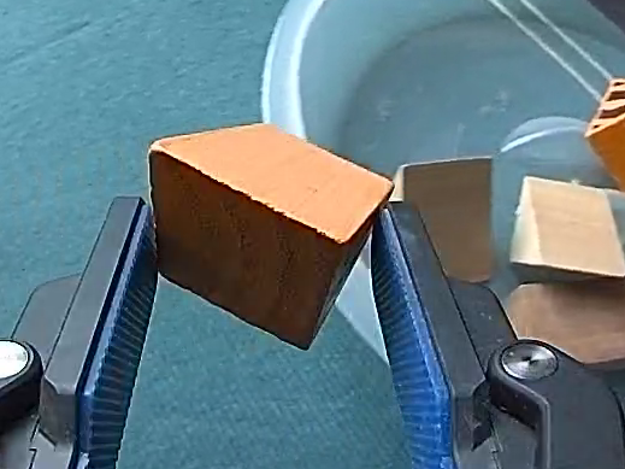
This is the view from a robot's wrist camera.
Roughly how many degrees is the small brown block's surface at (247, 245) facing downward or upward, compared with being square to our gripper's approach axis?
17 degrees downward

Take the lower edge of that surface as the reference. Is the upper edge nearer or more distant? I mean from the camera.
nearer

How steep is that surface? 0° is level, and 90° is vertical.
83 degrees

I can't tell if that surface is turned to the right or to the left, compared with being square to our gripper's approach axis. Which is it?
to the left

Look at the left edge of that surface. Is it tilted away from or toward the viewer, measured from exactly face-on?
away from the viewer

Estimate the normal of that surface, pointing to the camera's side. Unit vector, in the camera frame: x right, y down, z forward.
(-0.38, 0.68, -0.63)

